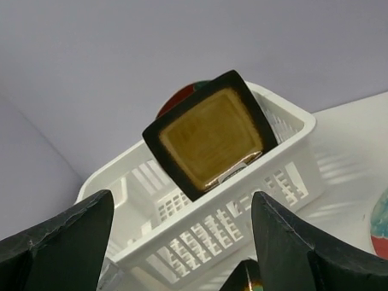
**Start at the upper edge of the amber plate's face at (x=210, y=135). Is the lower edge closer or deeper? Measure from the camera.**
Deeper.

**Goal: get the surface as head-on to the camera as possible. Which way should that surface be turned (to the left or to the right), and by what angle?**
Turn it 16 degrees left.

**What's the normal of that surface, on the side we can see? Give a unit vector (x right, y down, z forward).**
(0.22, 0.40, -0.89)

